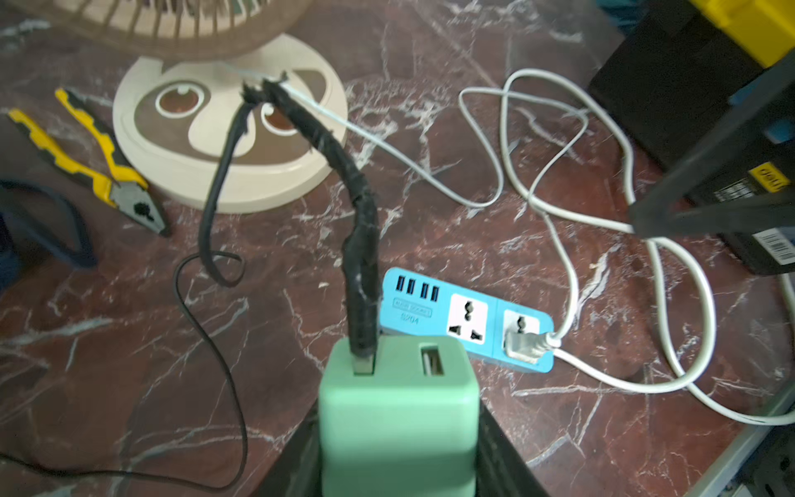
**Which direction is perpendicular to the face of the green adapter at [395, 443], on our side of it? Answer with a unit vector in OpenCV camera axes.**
[0.03, 0.18, -0.98]

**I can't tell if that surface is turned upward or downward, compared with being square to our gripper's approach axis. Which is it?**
Up.

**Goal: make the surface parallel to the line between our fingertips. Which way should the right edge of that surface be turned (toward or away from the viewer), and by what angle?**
Turn it toward the viewer by 2°.

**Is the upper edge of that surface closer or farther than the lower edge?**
Closer.

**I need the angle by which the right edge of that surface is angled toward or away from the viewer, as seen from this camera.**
Away by 2°.

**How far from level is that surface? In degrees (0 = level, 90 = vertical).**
32°.

